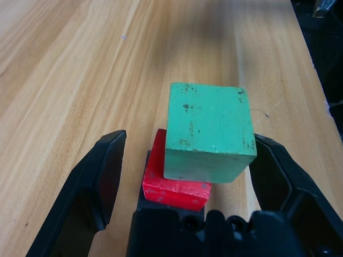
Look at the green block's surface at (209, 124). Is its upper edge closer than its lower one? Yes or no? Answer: No
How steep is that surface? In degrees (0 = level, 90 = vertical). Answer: 3°
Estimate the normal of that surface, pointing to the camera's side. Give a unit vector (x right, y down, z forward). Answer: [0.00, -0.52, -0.85]
